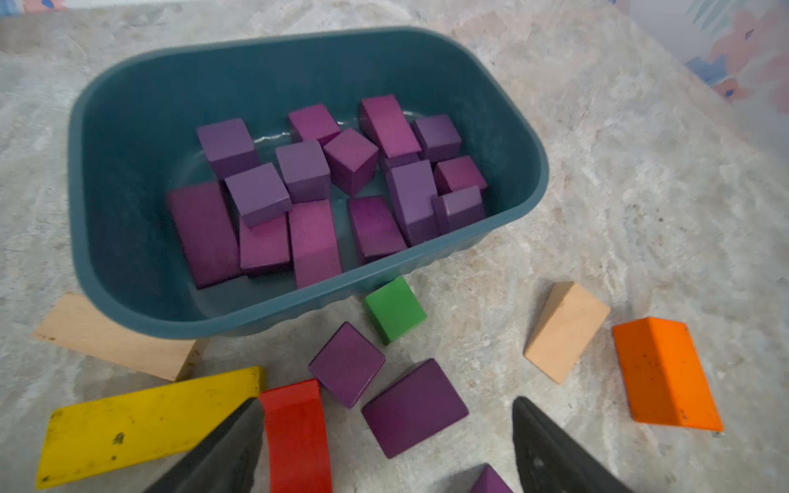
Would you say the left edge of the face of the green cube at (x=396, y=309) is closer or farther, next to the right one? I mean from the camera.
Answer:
closer
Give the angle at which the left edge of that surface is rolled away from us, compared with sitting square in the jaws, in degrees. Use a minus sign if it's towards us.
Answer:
-8
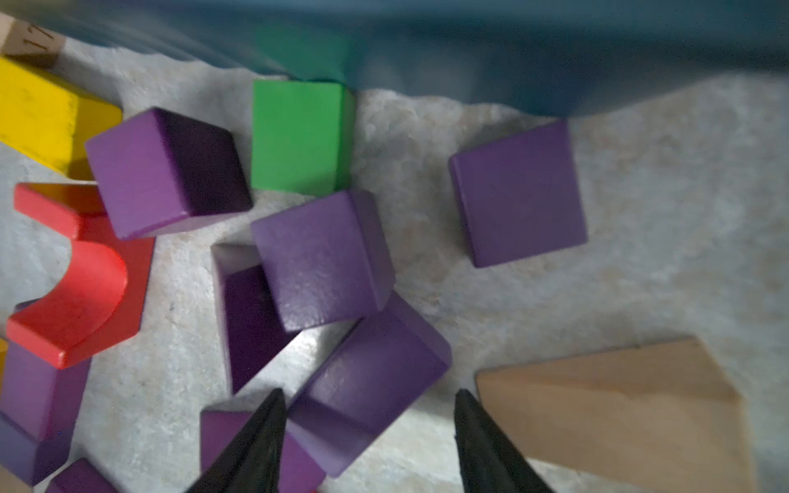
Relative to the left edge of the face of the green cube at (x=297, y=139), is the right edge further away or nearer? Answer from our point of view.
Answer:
nearer
